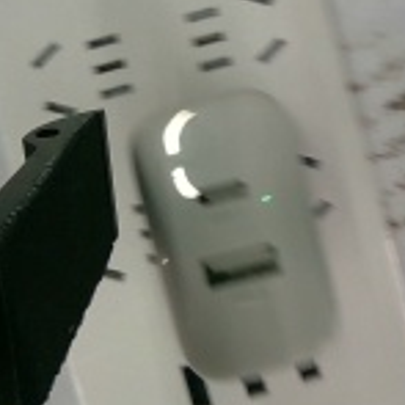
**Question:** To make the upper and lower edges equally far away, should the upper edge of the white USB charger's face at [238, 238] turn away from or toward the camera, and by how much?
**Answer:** turn it away from the camera by 8°

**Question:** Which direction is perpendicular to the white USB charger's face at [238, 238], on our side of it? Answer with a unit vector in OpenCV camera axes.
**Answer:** [-0.03, 0.08, -1.00]

